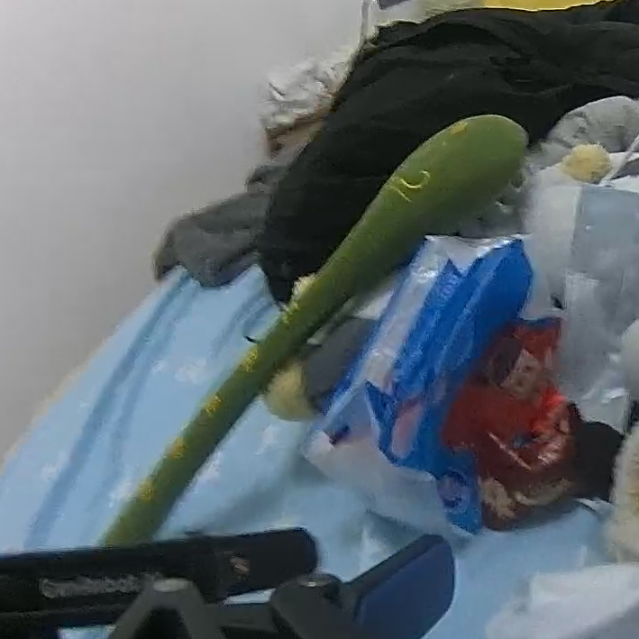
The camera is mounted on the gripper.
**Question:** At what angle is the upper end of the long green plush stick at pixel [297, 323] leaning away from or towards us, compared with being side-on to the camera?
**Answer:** 11° towards us.

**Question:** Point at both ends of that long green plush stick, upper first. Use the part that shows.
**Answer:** [513, 118] and [114, 554]

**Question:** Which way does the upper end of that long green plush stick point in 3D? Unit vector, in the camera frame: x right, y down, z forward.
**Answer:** [0.70, -0.70, -0.14]

